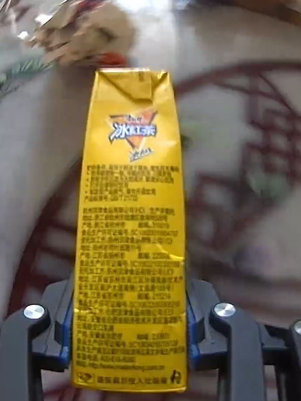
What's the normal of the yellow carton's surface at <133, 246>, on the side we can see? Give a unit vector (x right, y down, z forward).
(0.04, -0.31, -0.95)

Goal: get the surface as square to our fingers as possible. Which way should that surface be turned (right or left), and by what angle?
Turn it right by 2 deg.

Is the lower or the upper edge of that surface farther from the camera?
The upper edge.

